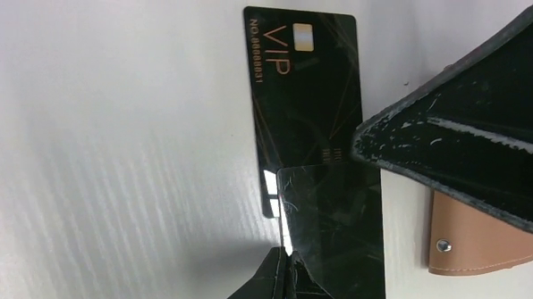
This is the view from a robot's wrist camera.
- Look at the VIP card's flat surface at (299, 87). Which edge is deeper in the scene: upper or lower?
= Upper.
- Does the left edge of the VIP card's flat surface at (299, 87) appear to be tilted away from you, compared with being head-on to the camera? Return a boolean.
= False
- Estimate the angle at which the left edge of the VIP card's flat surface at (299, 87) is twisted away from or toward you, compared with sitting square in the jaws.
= Toward by 24 degrees.
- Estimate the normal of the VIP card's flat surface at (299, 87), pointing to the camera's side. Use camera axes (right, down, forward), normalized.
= x=0.35, y=-0.08, z=-0.93
